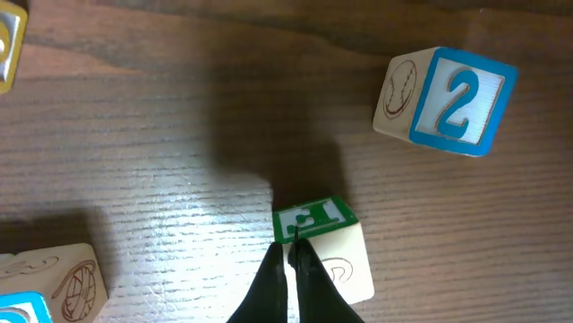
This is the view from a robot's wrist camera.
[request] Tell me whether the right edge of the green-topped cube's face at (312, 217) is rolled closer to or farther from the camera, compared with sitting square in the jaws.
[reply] Closer
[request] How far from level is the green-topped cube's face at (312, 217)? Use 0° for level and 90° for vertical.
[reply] 86 degrees
